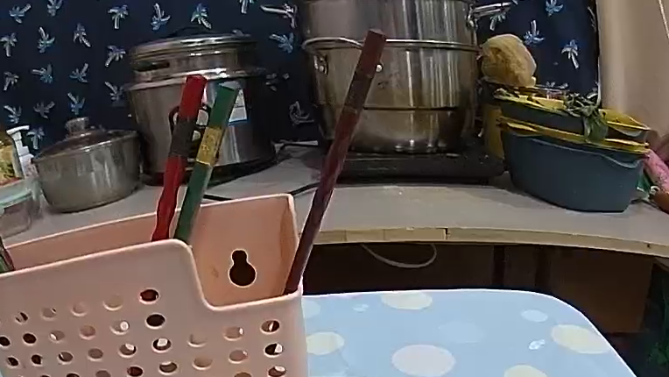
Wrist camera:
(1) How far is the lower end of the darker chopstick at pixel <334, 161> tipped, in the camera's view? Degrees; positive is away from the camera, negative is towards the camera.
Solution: 12
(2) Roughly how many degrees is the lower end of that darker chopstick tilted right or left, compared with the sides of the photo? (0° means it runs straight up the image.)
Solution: Left by 19°.
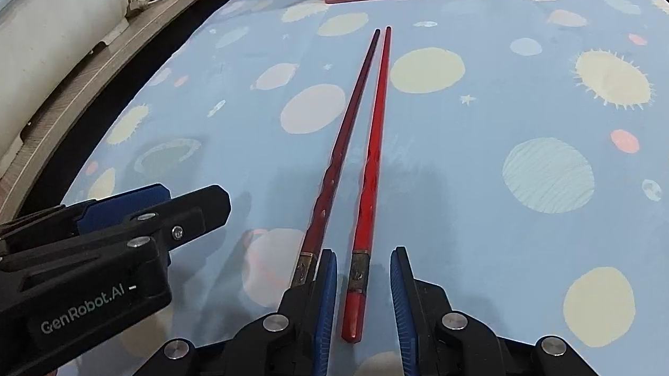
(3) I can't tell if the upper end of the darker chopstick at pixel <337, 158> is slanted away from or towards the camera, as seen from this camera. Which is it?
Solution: Away from the camera.
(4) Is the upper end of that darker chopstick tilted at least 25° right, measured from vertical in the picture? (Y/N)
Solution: N
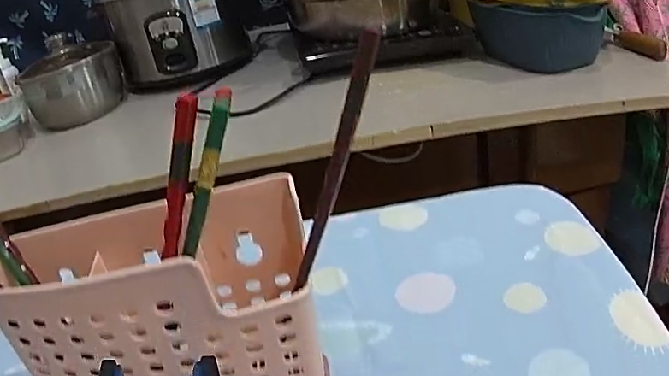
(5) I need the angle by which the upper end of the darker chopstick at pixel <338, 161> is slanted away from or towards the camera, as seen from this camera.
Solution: Towards the camera by 30°.
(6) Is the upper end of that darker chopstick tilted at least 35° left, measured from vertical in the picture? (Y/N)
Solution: N
